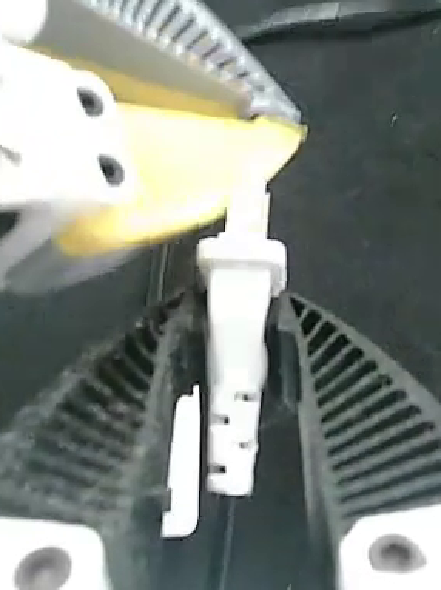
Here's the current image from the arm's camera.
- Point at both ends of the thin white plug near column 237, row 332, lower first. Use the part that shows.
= column 228, row 495 and column 246, row 183
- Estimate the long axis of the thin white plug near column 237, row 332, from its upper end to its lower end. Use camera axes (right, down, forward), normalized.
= x=-0.06, y=0.99, z=-0.12
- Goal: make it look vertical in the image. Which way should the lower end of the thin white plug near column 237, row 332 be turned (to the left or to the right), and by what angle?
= Turn it 3 degrees right
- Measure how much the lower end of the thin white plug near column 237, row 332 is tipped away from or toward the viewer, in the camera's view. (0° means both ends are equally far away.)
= 4 degrees toward
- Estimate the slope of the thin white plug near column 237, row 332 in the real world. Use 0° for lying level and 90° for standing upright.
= 10 degrees
